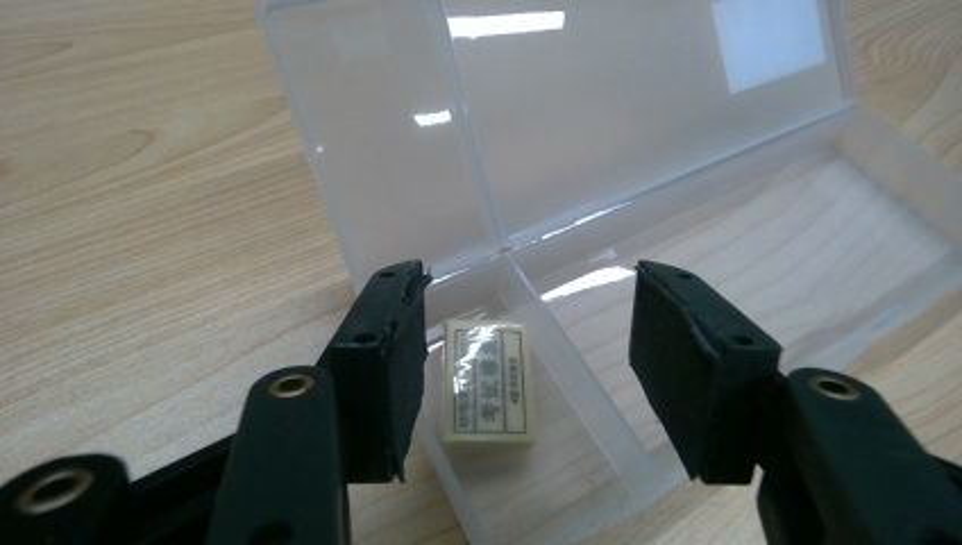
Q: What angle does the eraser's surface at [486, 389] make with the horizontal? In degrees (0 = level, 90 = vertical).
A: 1°.
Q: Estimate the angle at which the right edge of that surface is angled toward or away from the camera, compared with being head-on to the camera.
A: Away by 6°.
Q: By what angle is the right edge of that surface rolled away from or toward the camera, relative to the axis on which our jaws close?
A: Away by 5°.
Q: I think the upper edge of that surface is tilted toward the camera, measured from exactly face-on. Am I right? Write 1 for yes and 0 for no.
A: 0
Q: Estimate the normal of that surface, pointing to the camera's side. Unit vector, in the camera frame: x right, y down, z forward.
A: [0.08, -0.54, -0.84]
